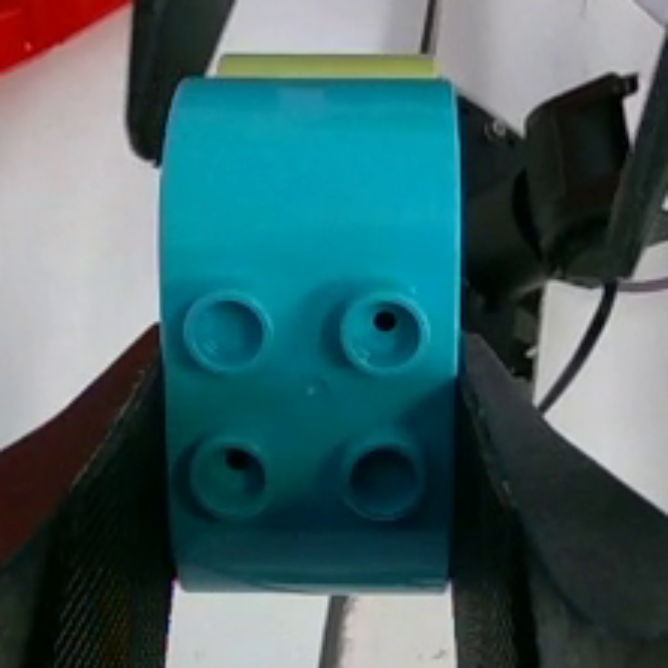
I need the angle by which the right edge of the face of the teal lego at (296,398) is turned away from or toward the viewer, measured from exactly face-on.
3 deg toward
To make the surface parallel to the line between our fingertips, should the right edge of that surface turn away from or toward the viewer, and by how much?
turn it 1 deg toward the viewer
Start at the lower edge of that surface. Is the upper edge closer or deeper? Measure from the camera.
closer
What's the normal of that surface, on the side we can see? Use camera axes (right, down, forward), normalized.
[-0.01, 0.27, -0.96]
